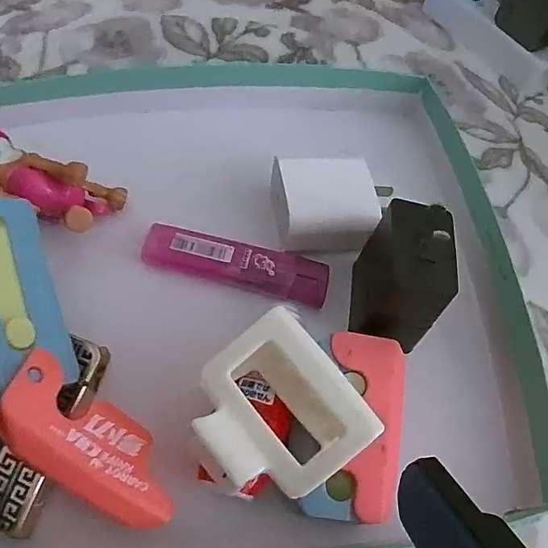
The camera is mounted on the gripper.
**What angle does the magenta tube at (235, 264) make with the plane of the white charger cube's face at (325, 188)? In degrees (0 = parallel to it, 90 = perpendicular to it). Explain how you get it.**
Ends: right (327, 287); left (142, 242)
Axis, left to right (right, down, forward): [0.97, 0.24, -0.01]
Other normal: [0.14, -0.47, -0.87]
Result: 2 deg

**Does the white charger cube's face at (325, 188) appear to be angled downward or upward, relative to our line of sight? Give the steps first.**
Normal (right, down, forward): [0.14, -0.47, -0.87]
Result: upward

